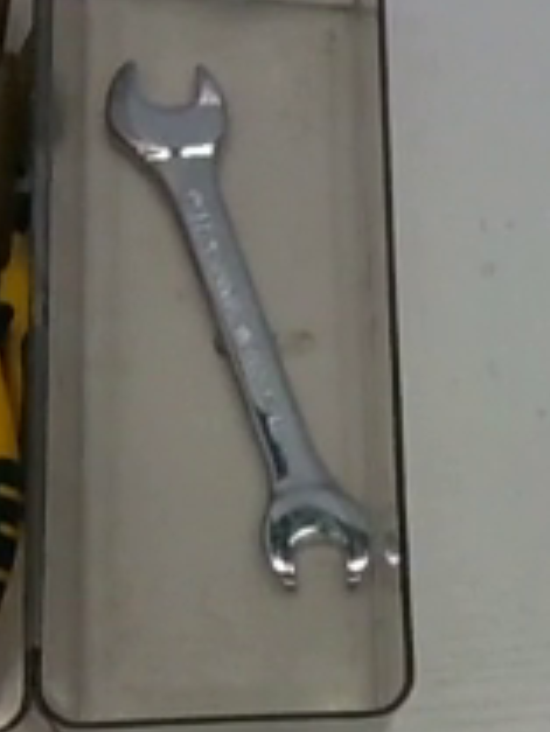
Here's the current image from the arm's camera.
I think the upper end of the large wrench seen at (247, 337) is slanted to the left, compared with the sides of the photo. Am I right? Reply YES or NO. YES
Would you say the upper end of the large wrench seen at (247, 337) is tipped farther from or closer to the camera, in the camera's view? Farther.
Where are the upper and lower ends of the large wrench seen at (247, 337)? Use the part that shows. (149, 57) and (336, 590)
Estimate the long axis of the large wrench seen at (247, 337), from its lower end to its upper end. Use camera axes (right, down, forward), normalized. x=-0.29, y=-0.88, z=0.39
